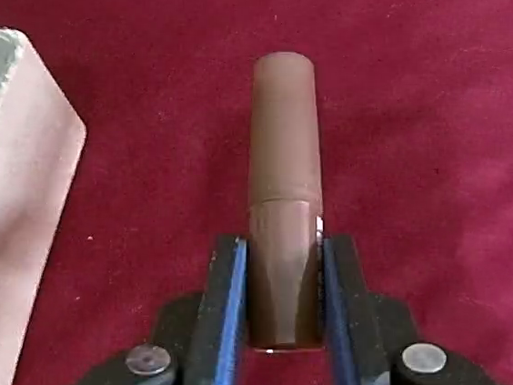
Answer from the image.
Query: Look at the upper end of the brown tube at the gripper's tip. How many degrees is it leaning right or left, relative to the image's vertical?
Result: 1° right.
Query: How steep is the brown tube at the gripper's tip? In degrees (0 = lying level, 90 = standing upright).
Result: 5°.
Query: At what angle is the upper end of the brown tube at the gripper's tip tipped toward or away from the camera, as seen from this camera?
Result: 26° away.
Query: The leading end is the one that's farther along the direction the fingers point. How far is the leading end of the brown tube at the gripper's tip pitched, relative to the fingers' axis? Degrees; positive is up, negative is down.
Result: 42
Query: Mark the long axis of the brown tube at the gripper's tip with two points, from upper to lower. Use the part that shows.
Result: (286, 52) and (282, 349)
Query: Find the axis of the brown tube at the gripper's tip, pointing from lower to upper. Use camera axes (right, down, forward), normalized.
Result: [0.04, -0.91, 0.42]
